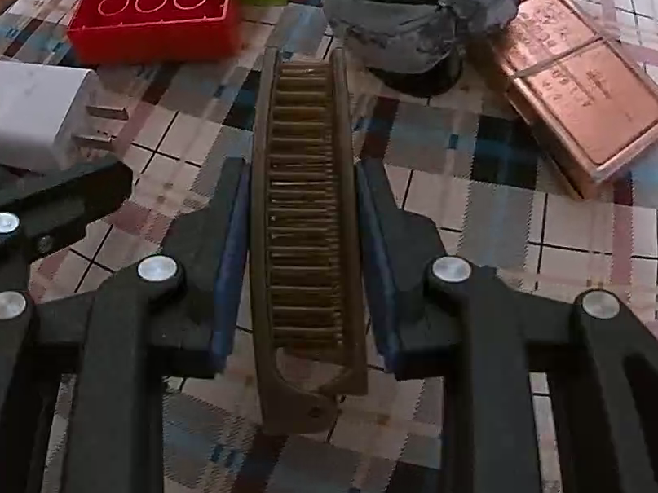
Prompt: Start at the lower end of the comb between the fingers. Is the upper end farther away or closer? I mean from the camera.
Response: farther away

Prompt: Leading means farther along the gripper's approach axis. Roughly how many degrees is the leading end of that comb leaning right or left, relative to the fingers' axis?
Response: left by 1 degree

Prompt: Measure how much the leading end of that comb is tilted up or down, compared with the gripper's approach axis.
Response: up by 32 degrees

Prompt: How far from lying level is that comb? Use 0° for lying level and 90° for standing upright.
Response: 1 degree

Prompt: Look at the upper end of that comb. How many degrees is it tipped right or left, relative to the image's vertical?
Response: left by 1 degree

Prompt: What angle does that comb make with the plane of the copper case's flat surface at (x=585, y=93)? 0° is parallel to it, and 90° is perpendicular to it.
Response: 1 degree

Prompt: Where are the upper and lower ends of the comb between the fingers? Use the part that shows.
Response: (x=302, y=48) and (x=310, y=435)

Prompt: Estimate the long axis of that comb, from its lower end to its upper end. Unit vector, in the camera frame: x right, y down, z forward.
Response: [-0.04, -0.94, 0.34]

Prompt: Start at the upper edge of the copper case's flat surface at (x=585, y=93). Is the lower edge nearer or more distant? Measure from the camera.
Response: nearer

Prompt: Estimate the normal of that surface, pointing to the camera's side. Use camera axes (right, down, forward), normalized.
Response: [-0.16, -0.30, -0.94]

